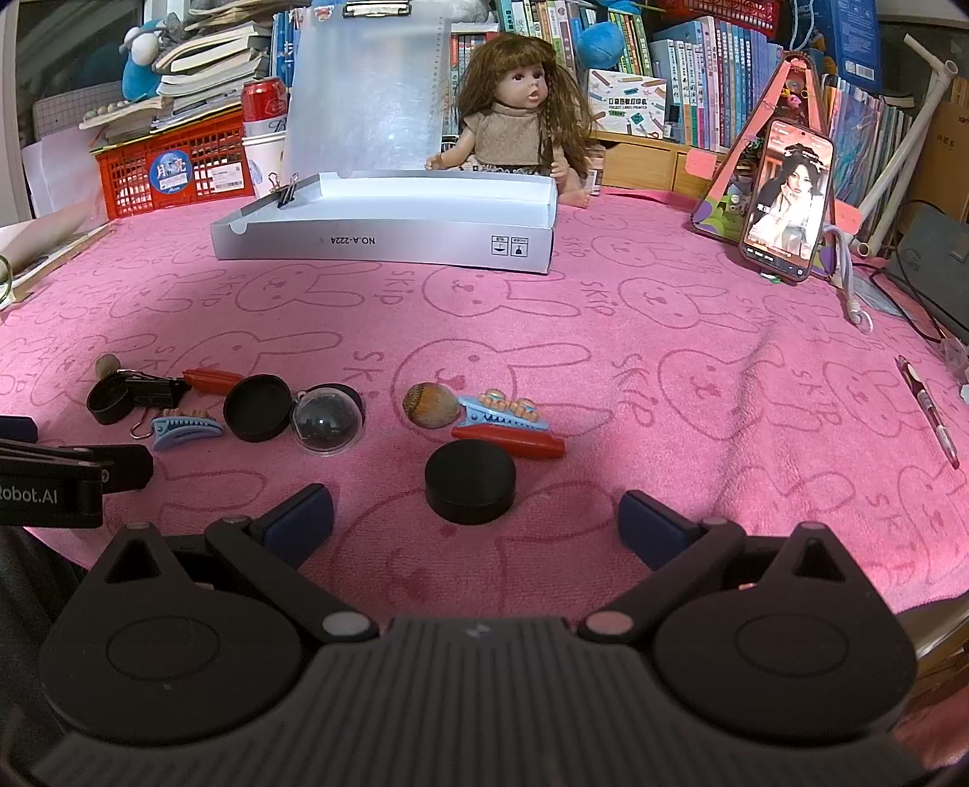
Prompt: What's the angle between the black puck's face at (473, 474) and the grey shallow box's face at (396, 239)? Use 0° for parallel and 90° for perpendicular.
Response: 85 deg

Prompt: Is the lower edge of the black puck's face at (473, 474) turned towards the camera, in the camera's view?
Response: yes

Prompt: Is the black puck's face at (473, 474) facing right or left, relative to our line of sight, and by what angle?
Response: 0 deg

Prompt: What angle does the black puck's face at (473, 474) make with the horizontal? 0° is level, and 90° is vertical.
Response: 2 deg

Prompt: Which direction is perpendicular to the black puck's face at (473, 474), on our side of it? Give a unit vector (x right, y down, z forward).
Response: x=0.01, y=-0.77, z=-0.63

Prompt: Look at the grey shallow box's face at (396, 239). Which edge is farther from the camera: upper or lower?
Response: the lower edge

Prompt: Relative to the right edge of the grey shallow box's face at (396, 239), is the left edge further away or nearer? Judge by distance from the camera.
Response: further away

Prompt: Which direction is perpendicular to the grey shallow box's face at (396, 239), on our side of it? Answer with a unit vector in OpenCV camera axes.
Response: x=-0.14, y=0.55, z=-0.82

